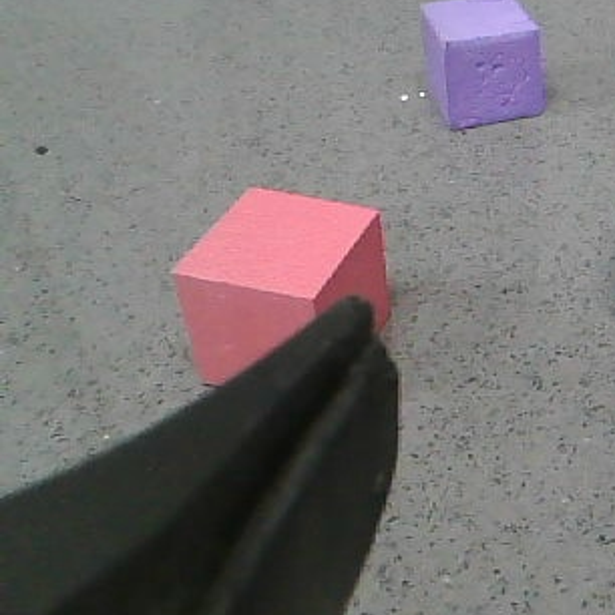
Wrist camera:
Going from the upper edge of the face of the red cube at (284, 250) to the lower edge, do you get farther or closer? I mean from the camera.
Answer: closer
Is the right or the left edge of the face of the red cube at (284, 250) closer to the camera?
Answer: the right edge
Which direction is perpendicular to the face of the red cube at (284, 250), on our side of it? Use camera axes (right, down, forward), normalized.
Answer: (-0.14, -0.74, -0.66)
